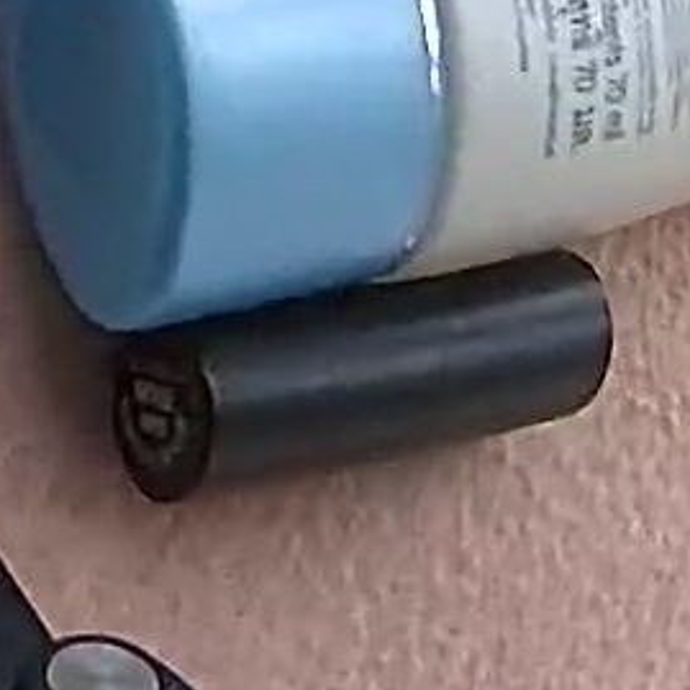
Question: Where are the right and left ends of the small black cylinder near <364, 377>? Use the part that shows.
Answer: <610, 319> and <113, 424>

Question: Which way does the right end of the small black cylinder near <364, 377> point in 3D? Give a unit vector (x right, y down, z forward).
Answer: [0.79, -0.11, 0.61]

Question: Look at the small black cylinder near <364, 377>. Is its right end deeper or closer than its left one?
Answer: deeper

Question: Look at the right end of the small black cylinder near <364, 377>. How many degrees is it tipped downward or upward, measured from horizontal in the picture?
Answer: up by 12 degrees

